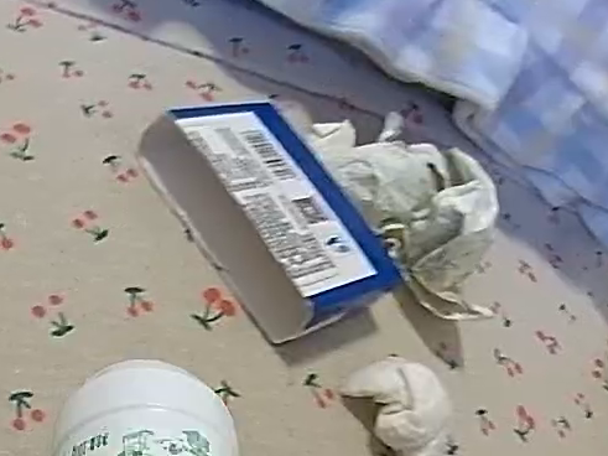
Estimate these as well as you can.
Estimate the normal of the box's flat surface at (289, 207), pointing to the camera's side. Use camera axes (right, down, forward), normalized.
(0.54, -0.62, -0.58)
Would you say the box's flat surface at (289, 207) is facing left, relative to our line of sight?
no
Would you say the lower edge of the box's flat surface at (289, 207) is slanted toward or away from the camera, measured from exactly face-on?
toward
